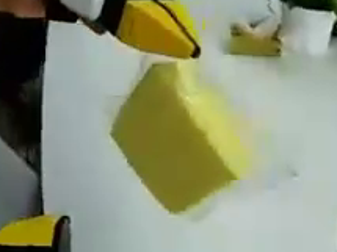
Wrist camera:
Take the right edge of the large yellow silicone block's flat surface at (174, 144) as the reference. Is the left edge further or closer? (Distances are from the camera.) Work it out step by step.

Normal (right, down, forward): (-0.65, 0.27, -0.71)
Result: Further.

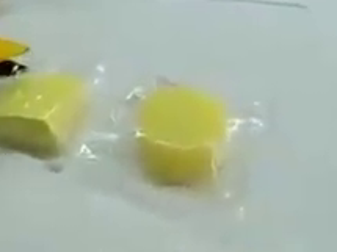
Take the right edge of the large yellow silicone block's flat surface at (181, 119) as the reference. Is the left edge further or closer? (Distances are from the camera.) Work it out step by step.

Normal (right, down, forward): (-0.15, -0.65, -0.74)
Result: Further.

